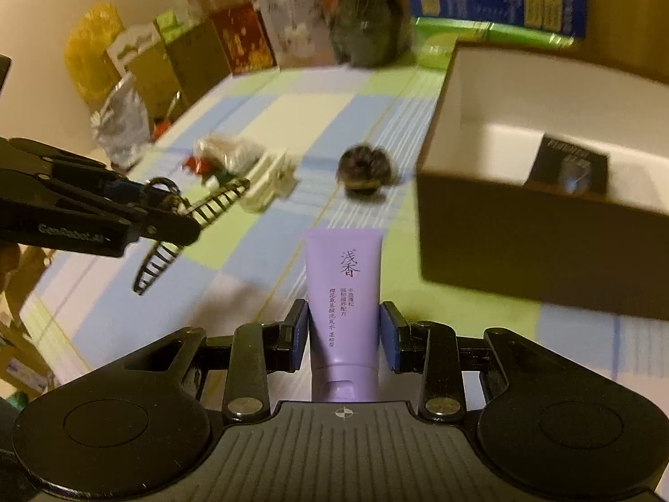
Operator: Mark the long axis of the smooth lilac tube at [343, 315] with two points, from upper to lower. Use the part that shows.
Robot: [340, 228] and [347, 402]
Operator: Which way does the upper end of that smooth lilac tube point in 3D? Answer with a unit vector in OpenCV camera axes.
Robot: [-0.03, -0.97, 0.24]
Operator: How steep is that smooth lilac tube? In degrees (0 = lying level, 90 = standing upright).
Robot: 24 deg.
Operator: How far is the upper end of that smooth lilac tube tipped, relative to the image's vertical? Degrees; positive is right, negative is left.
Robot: -2
